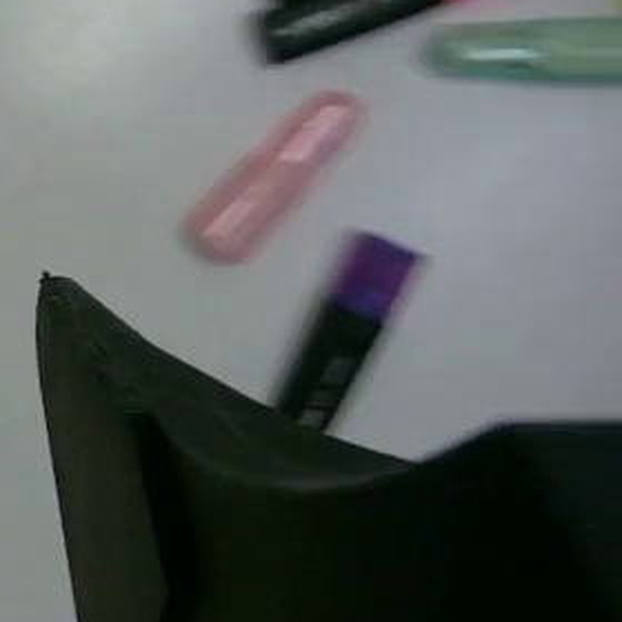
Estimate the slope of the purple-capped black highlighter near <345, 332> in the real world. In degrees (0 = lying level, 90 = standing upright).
1°
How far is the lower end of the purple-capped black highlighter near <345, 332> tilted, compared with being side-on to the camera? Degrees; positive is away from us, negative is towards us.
0
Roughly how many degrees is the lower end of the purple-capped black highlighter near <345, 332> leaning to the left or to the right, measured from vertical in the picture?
to the left by 28°
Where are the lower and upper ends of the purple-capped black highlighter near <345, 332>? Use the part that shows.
<298, 421> and <391, 242>
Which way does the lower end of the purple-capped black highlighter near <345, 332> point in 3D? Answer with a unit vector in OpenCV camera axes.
x=-0.45, y=0.89, z=-0.01
